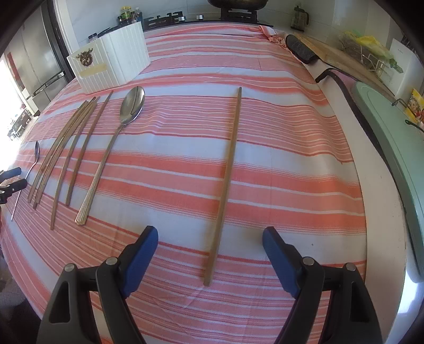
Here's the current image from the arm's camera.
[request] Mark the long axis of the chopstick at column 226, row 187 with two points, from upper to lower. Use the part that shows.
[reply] column 240, row 87 and column 206, row 286
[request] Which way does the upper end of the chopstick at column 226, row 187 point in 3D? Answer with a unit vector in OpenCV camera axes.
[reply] [0.19, -0.85, 0.50]
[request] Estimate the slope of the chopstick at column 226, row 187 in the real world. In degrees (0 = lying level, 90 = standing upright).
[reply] 0°.
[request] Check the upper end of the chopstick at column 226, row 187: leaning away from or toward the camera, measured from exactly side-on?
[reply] Away from the camera.
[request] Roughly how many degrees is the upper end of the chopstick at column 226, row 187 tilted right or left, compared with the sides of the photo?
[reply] 10° right.
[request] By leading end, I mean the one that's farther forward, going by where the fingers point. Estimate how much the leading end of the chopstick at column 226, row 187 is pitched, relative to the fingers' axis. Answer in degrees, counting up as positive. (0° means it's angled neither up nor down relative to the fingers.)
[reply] 49
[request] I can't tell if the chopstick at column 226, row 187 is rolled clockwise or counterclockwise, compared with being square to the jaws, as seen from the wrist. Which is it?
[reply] Clockwise.
